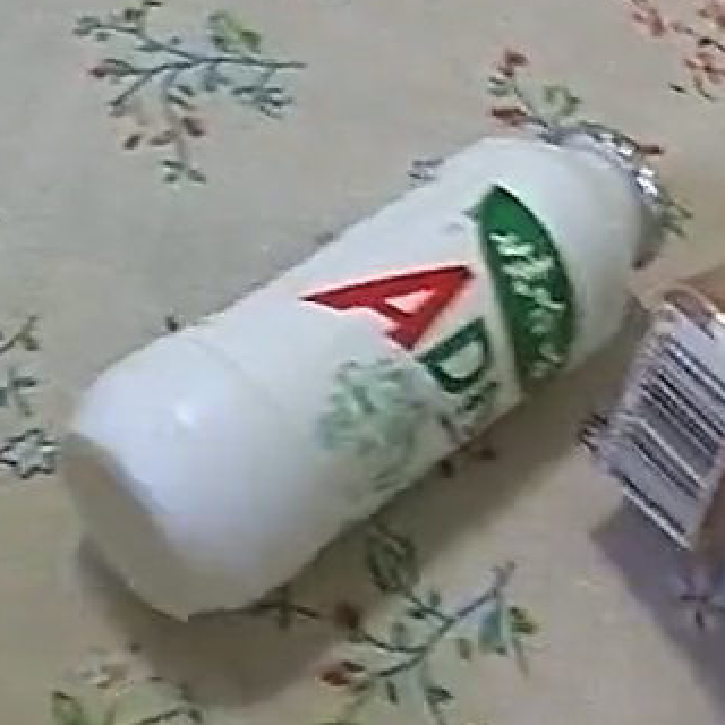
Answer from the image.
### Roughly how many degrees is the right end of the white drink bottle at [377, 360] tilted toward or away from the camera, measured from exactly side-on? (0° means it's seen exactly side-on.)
32° away

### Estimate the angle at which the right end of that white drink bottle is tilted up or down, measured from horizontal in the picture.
36° up

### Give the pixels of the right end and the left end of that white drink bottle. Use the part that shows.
[644, 159] and [102, 559]

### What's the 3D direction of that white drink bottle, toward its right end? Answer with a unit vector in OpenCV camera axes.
(0.71, -0.50, 0.50)

